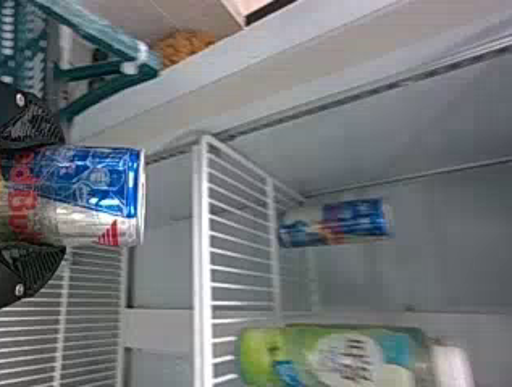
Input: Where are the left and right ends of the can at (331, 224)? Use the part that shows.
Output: (278, 230) and (391, 217)
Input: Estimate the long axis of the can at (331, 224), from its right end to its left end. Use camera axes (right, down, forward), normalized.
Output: (-0.90, 0.18, 0.40)
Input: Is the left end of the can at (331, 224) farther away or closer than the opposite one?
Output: Farther away.
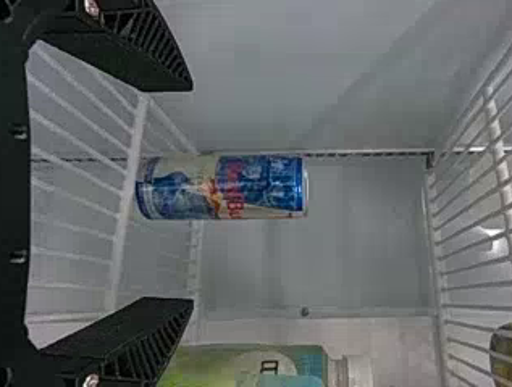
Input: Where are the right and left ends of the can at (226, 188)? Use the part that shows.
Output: (306, 188) and (136, 187)
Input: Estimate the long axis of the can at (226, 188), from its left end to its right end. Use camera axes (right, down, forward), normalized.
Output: (0.98, 0.00, -0.20)
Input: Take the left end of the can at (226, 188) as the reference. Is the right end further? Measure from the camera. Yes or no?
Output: No.
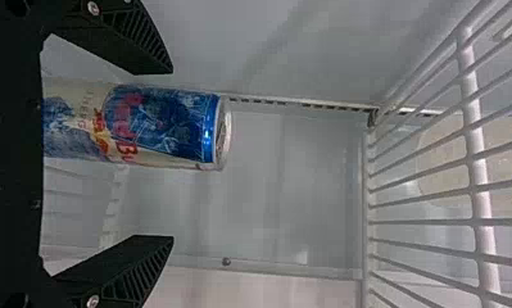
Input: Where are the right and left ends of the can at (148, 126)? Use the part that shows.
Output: (230, 135) and (42, 115)
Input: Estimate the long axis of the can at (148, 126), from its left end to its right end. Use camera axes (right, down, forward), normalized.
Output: (0.99, 0.11, -0.06)
